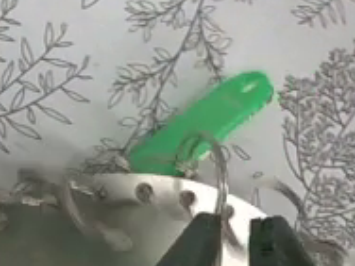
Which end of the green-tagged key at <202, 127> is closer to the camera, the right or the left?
Left.

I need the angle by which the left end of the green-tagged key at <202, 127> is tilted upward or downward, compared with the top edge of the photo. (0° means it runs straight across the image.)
Down by 37°.

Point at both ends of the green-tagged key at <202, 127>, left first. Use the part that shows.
<136, 176> and <267, 78>

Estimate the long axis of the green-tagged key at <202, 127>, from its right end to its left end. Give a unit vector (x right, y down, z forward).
x=-0.76, y=0.56, z=-0.33

